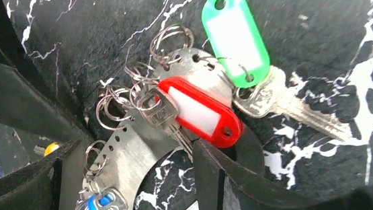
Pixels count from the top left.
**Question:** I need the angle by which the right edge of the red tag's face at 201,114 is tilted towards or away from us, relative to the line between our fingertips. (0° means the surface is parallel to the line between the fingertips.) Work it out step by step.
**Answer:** Normal (right, down, forward): (-0.52, 0.25, -0.82)
Line between the fingertips: (0.99, 0.00, 0.13)
Result: 38 deg towards

